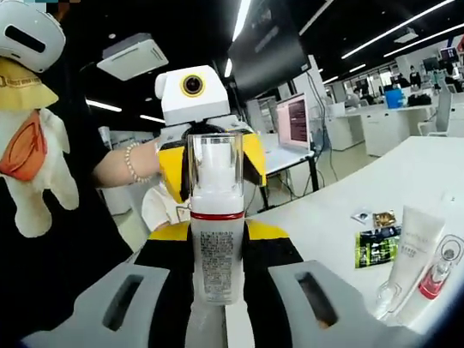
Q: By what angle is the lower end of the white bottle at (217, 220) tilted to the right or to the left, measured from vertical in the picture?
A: To the right by 2°
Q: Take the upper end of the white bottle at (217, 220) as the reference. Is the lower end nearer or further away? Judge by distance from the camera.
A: Further away
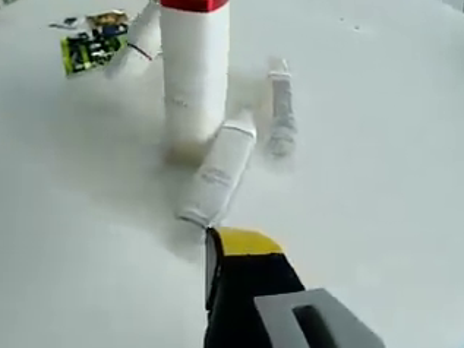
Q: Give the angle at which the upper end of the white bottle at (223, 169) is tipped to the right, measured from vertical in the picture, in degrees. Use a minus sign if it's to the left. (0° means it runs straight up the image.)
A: 26
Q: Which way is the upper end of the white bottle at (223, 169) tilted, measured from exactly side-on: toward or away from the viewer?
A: Away from the viewer
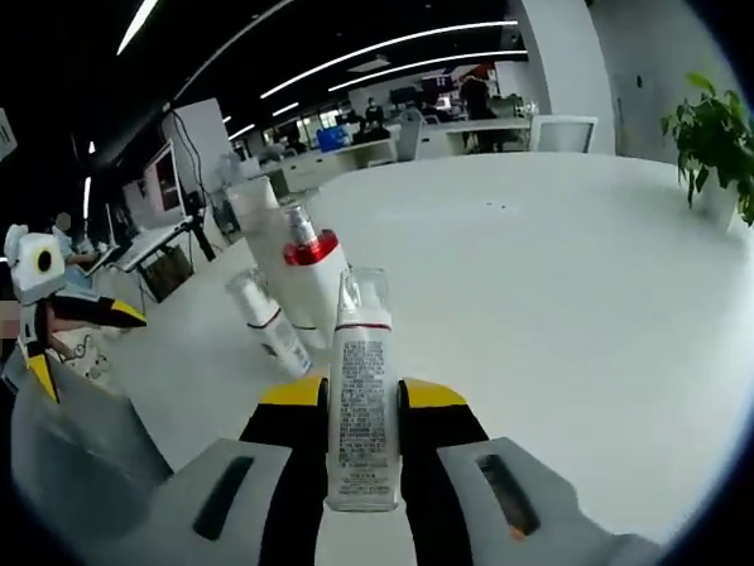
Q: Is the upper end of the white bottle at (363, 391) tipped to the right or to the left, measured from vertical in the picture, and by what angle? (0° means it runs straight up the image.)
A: To the right by 1°
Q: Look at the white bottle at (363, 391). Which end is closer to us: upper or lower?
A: The lower end
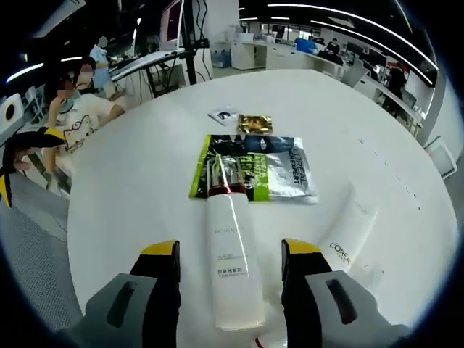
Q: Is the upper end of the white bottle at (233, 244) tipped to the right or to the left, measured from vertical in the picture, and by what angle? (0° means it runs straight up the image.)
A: To the left by 7°
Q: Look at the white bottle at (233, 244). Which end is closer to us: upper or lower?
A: The lower end
